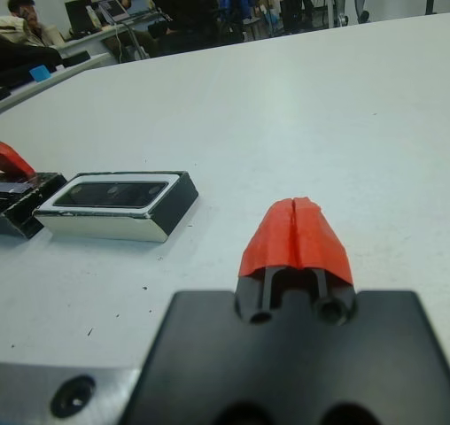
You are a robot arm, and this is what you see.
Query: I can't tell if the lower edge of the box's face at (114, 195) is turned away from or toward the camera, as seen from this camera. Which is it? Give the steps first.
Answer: Normal (right, down, forward): [-0.34, -0.74, -0.58]
Result: Toward
